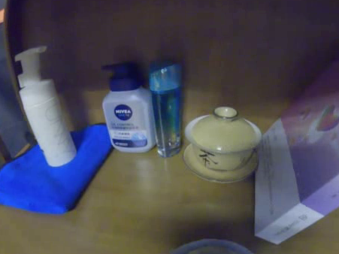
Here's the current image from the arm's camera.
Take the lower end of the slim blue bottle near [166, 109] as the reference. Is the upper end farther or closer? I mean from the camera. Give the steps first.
Ends: upper [165, 62]; lower [169, 157]
Axis, lower to upper (right, down, forward): [-0.05, -0.88, -0.47]
Result: closer
